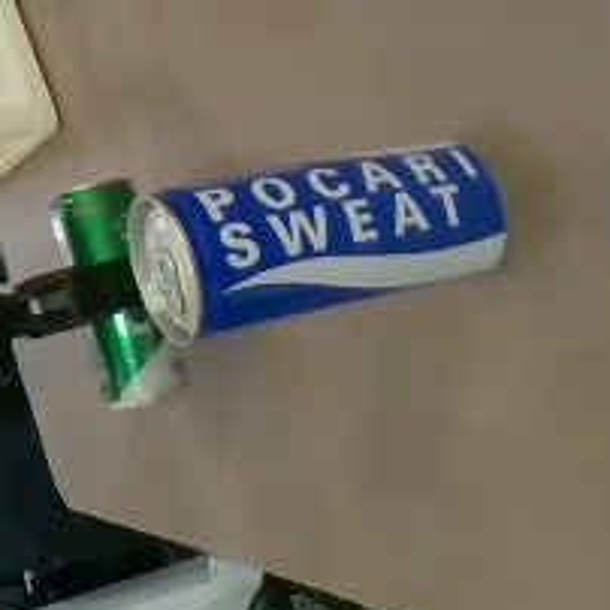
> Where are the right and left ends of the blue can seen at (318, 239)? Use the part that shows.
(499, 200) and (139, 285)
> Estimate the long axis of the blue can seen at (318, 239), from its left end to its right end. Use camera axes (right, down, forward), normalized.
x=0.84, y=-0.25, z=0.47
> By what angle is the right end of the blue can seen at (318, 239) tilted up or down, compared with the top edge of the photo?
13 deg up.
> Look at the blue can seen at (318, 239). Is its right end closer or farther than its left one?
Farther.
